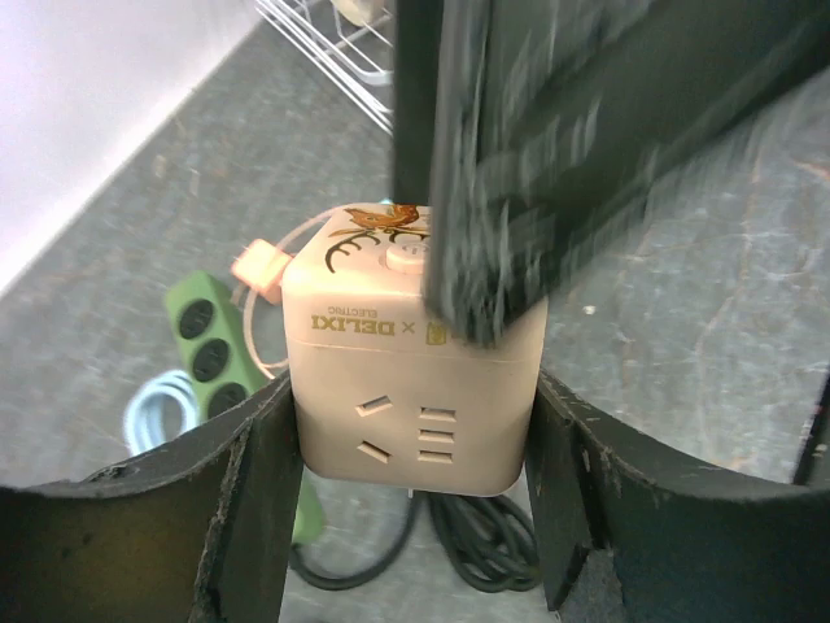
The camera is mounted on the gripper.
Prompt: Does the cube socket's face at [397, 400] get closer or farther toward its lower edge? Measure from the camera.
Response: Farther

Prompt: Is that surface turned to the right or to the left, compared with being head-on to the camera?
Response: Left

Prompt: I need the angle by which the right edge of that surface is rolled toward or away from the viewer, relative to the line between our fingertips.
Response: 8 deg toward

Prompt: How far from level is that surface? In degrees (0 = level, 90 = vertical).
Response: 54 deg

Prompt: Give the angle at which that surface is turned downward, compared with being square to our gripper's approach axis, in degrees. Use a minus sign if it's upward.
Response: -23

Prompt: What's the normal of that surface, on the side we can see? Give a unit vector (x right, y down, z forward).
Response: x=-0.15, y=0.45, z=-0.88

